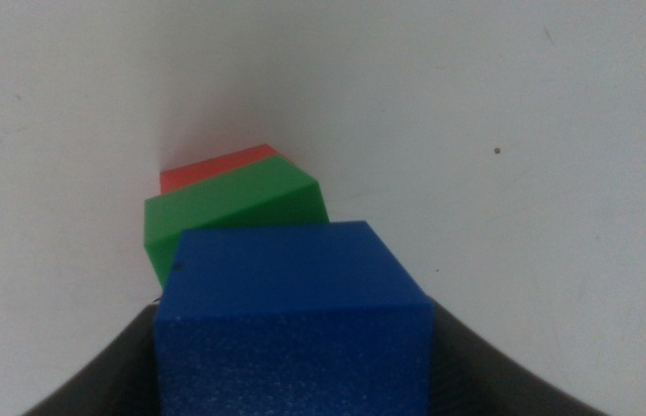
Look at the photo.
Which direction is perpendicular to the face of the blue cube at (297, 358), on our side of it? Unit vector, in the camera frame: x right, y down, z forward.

[0.29, 0.09, -0.95]

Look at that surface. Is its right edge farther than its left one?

yep

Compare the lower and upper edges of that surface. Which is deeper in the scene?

lower

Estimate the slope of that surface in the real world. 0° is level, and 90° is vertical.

8 deg

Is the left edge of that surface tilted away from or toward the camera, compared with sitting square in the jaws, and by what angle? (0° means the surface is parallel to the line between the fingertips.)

12 deg toward

